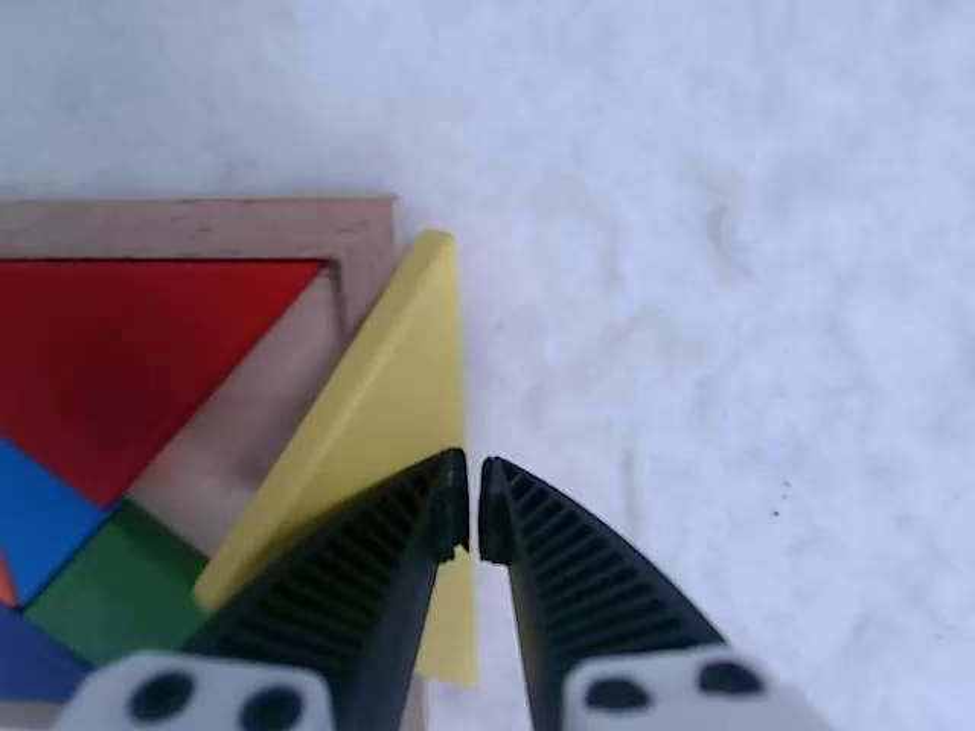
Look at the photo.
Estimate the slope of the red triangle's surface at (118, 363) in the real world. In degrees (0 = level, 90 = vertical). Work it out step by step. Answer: Normal (right, down, forward): (-0.11, 0.31, -0.95)
Up: (-0.10, 0.39, -0.92)
Result: 5°
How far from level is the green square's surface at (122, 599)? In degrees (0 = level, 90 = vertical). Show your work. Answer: Normal (right, down, forward): (0.17, 0.16, -0.97)
Up: (-0.10, 0.39, -0.92)
Result: 20°
